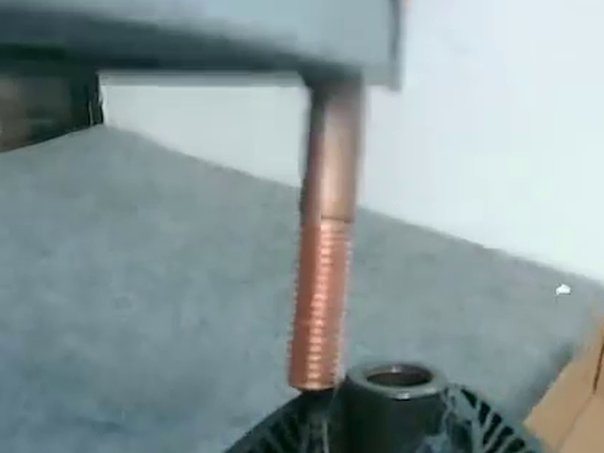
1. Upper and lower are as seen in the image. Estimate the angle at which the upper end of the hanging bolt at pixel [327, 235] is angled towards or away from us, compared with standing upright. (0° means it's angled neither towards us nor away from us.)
away by 25 degrees
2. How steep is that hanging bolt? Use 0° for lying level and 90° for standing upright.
65 degrees
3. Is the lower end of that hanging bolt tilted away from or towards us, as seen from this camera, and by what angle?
towards by 1 degree
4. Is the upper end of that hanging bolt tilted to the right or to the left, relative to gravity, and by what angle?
right by 5 degrees
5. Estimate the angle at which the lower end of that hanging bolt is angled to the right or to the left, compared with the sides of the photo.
left by 5 degrees
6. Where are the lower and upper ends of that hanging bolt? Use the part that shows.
[314, 390] and [339, 77]
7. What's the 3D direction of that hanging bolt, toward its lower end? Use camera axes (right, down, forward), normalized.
x=-0.08, y=1.00, z=-0.02
